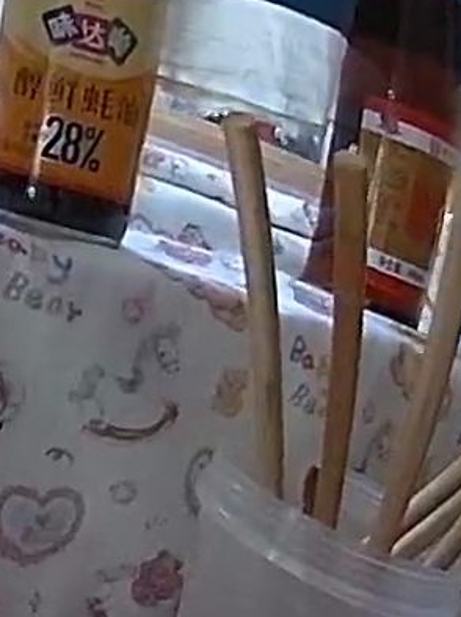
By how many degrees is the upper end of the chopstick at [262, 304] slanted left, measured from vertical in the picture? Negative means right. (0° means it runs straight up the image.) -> 4
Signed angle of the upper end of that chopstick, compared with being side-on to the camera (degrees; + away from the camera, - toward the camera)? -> -38
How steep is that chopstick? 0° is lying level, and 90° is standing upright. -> 54°
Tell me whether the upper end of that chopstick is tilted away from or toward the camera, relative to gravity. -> Toward the camera
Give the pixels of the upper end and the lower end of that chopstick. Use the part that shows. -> [238, 113] and [267, 496]
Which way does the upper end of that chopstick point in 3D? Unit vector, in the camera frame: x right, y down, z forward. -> [-0.04, -0.80, -0.59]
